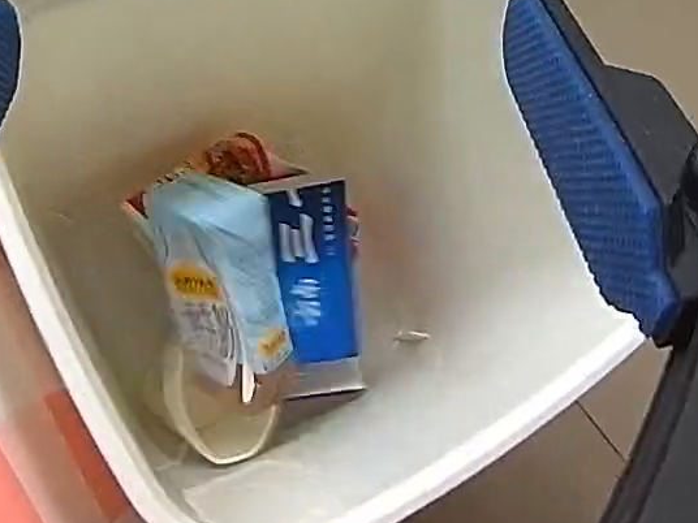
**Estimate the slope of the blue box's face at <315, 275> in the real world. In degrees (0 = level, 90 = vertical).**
19 deg

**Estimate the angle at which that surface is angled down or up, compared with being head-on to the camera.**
9 deg down

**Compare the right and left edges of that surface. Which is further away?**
the right edge

